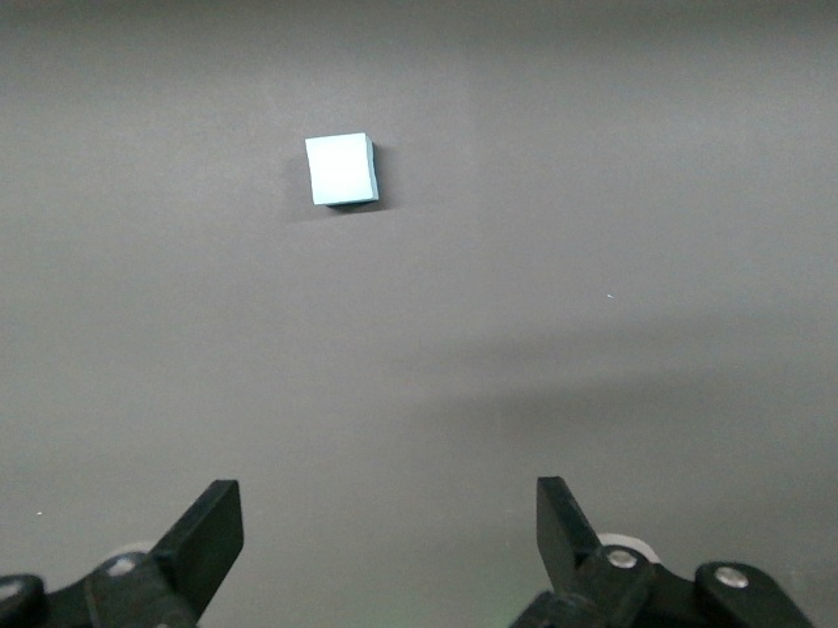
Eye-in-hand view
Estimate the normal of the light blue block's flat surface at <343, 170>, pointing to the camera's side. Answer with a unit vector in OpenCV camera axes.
(-0.01, 0.18, -0.98)
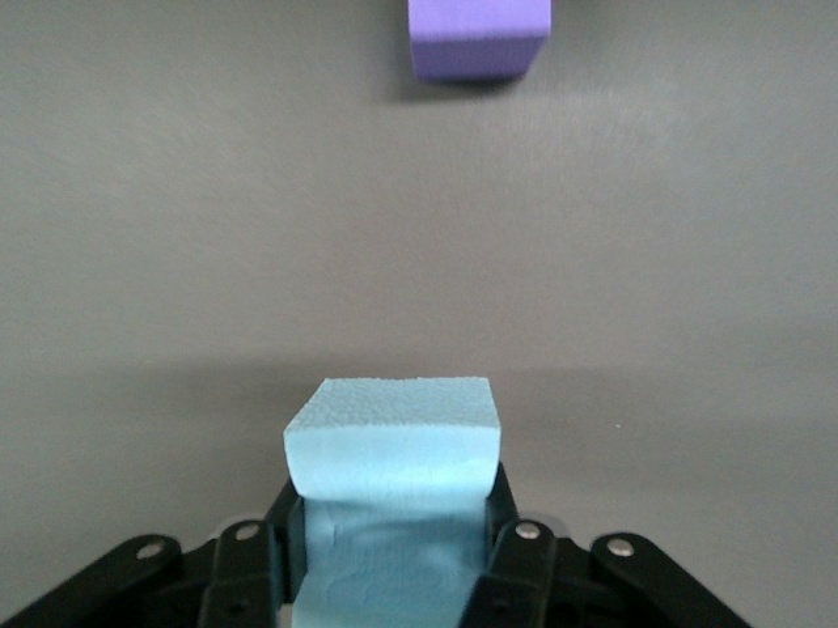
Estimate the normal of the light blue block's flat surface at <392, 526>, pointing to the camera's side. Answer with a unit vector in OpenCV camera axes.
(-0.01, 0.01, -1.00)
